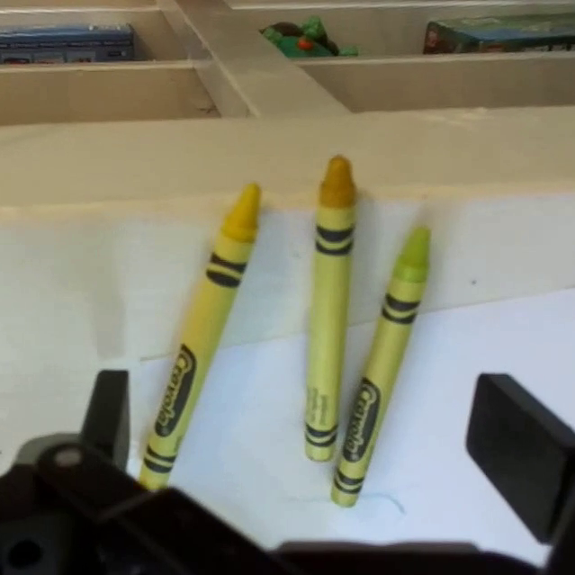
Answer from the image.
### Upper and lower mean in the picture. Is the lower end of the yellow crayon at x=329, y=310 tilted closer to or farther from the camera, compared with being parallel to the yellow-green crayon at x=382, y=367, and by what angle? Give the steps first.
Ends: lower x=318, y=461; upper x=341, y=156
Axis, upper to lower (right, down, forward): x=-0.02, y=0.85, z=0.53
Other ends: lower x=341, y=505; upper x=423, y=227
Other axis, upper to lower: x=-0.16, y=0.88, z=0.45
Result: farther by 6 deg

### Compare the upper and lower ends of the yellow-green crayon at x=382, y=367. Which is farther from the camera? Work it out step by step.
Ends: lower x=341, y=505; upper x=423, y=227
Axis, upper to lower (right, down, forward): x=-0.16, y=0.88, z=0.45
Result: lower

